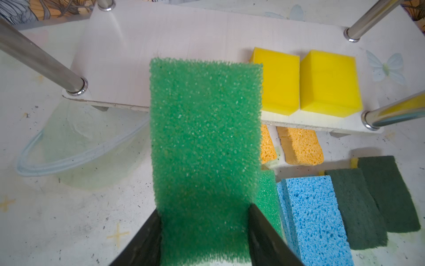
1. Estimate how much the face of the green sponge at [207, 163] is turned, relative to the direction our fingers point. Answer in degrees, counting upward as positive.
28
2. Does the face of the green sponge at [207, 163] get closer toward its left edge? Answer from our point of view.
yes
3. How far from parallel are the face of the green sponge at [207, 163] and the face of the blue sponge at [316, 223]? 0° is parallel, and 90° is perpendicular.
15°
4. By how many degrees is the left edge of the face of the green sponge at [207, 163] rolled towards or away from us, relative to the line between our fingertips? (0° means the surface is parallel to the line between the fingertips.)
towards by 8°
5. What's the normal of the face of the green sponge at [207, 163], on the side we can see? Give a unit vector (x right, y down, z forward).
x=0.18, y=0.00, z=-0.98
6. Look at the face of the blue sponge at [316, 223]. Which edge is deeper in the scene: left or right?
right
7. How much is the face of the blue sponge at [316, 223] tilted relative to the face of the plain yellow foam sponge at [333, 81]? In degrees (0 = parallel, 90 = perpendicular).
1°
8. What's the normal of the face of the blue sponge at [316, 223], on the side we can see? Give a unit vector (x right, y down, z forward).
x=0.10, y=-0.25, z=-0.96
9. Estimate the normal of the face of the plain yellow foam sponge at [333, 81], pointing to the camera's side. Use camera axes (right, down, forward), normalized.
x=0.08, y=-0.25, z=-0.96
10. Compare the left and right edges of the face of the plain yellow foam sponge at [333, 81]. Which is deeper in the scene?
right
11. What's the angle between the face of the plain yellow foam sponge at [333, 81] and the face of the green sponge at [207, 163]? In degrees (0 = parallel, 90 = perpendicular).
16°
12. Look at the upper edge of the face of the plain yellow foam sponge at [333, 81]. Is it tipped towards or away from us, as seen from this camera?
away
